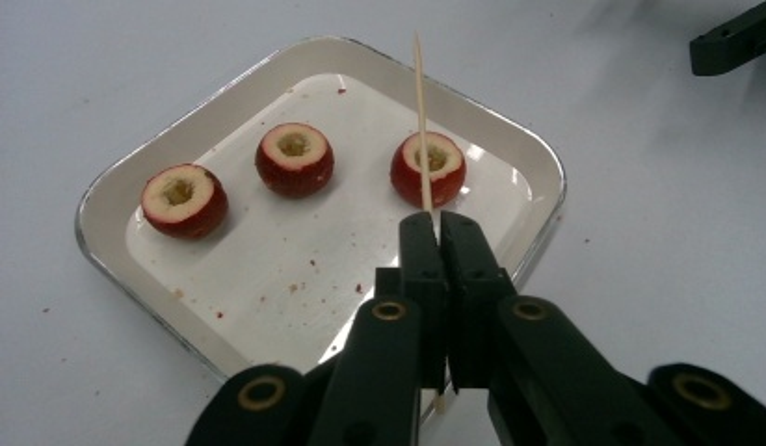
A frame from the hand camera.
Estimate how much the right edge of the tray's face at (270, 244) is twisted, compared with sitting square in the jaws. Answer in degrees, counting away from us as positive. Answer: 3
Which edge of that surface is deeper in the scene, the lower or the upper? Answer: Upper
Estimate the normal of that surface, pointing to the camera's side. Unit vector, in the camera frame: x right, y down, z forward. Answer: x=0.02, y=-0.51, z=-0.86
